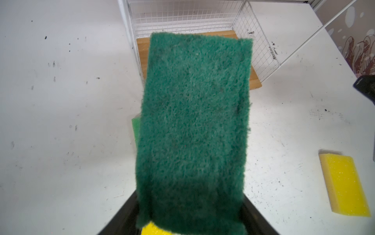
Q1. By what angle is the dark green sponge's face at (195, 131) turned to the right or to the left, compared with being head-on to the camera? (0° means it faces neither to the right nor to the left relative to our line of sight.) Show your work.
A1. Normal (right, down, forward): [-0.07, -0.11, -0.99]
Result: to the left by 1°

